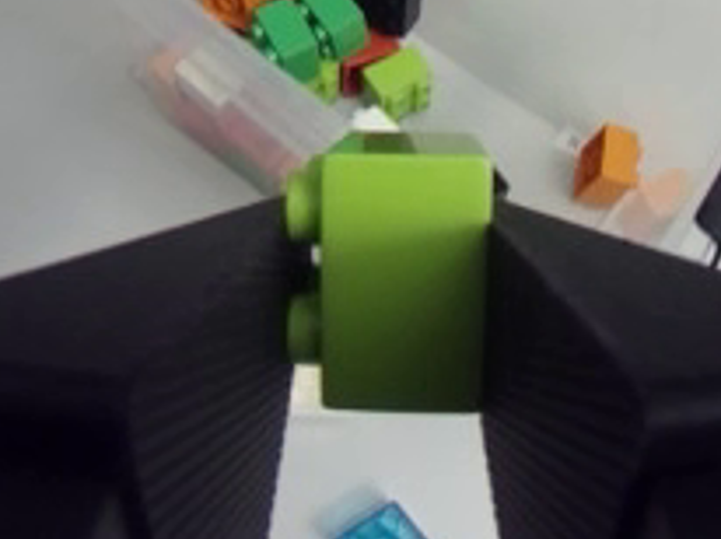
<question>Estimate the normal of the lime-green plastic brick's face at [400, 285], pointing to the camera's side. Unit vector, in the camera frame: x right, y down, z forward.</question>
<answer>x=-0.07, y=0.24, z=-0.97</answer>
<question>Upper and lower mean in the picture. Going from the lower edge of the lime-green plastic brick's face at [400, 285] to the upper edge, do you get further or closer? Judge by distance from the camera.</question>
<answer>closer</answer>
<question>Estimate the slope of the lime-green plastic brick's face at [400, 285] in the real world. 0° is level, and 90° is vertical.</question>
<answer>34 degrees</answer>
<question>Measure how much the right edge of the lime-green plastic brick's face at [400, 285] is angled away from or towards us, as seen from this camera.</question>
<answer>towards by 1 degree</answer>
